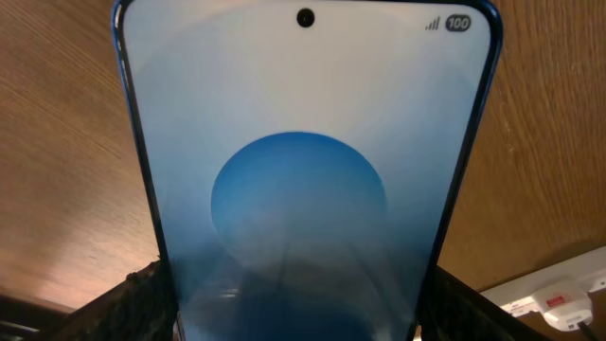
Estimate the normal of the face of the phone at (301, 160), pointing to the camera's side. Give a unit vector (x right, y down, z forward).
(-0.03, 0.42, -0.91)
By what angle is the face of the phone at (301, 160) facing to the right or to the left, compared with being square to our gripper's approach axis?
1 degree to the left.
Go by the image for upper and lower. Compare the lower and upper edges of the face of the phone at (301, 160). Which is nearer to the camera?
The upper edge.
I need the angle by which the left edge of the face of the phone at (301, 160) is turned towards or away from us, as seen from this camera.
2 degrees away from us.
